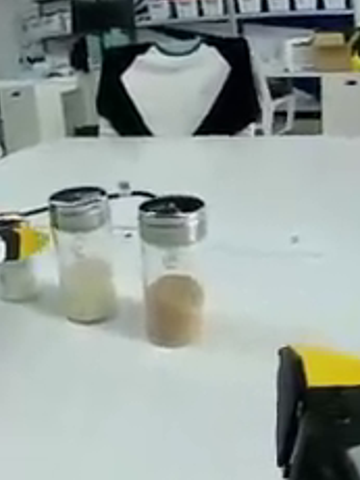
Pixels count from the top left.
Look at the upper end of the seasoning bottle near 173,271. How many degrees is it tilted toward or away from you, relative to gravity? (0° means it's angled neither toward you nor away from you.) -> 0 degrees
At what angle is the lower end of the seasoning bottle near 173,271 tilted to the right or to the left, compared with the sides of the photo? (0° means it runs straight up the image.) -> Right by 1 degree
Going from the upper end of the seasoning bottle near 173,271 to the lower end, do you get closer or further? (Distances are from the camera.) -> Further
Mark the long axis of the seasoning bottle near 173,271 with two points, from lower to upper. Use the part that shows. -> 173,346 and 170,196
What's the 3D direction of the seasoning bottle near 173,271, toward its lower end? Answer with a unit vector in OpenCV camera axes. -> x=0.03, y=0.90, z=0.44
